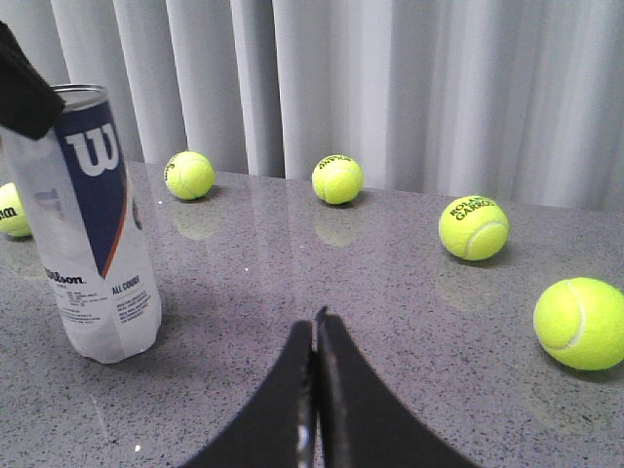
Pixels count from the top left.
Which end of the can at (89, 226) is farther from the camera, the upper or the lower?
lower
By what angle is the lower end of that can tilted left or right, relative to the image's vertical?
12° right
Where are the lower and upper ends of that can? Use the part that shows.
(117, 361) and (59, 85)
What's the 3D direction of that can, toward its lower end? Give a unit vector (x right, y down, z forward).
[-0.05, 0.85, 0.52]
